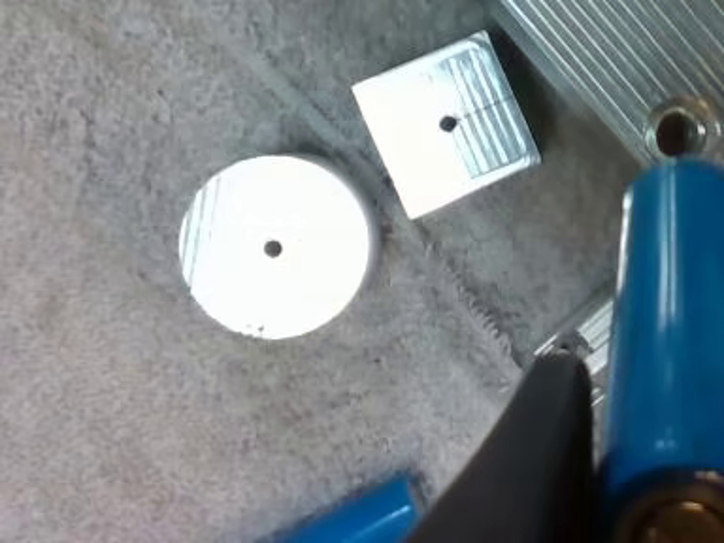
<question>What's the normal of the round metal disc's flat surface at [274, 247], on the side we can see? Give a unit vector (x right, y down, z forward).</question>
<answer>[-0.14, 0.15, -0.98]</answer>
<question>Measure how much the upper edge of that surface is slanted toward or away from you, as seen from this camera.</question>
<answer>8° toward</answer>
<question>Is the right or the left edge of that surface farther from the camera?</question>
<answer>Left</answer>
